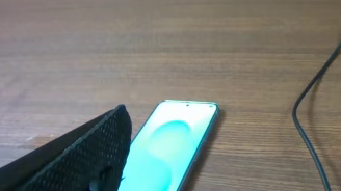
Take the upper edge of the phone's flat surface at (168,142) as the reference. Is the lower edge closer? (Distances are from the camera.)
Yes

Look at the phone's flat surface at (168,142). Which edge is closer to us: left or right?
Right

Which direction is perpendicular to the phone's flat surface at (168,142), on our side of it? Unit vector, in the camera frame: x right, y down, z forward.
x=-0.29, y=-0.74, z=-0.61

